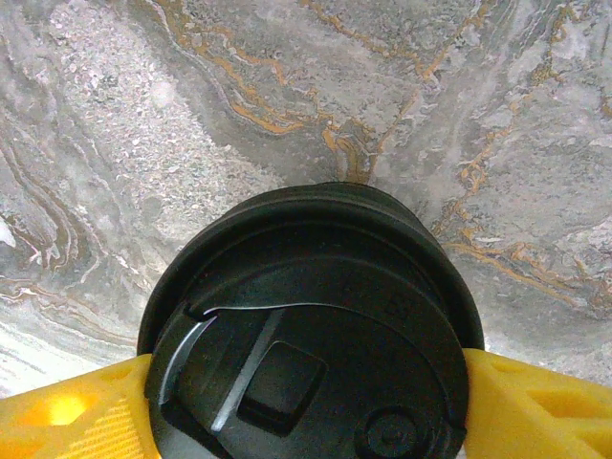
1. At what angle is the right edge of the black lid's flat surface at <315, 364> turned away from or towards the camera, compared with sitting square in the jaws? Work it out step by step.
Normal (right, down, forward): [-0.01, 0.21, -0.98]
Line between the fingertips: [1.00, -0.02, -0.01]
Result: 0 degrees
